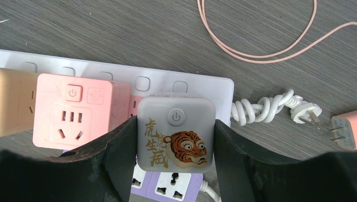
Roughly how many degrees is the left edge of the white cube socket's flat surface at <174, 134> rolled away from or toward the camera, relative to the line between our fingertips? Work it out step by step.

Normal (right, down, forward): [-0.03, 0.10, -0.99]
Line between the fingertips: [1.00, 0.01, 0.00]
Result: Away from the camera by 2 deg

